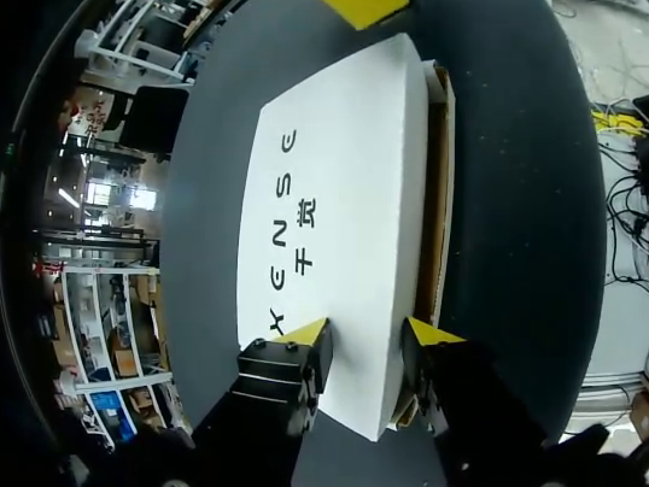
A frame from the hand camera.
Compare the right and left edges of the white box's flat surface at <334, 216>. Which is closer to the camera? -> Right.
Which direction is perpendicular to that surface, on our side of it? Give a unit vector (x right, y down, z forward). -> (-0.71, -0.02, -0.71)
